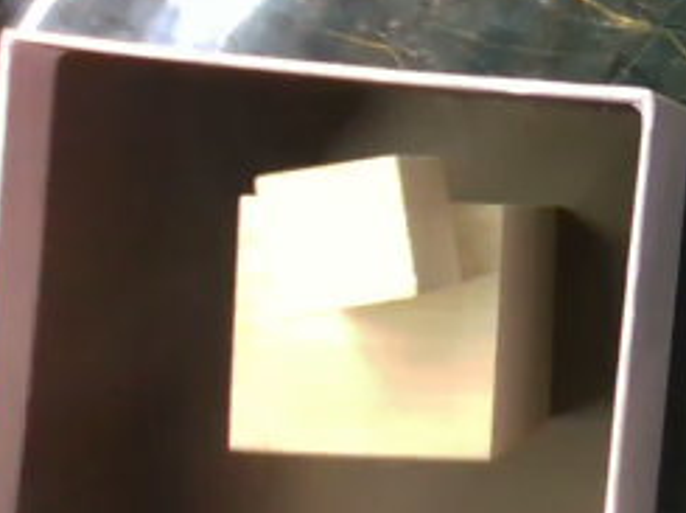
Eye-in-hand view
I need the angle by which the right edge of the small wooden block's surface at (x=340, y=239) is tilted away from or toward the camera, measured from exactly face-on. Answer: 27° toward the camera
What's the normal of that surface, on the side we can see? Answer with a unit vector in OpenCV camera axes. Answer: (-0.46, 0.01, -0.89)
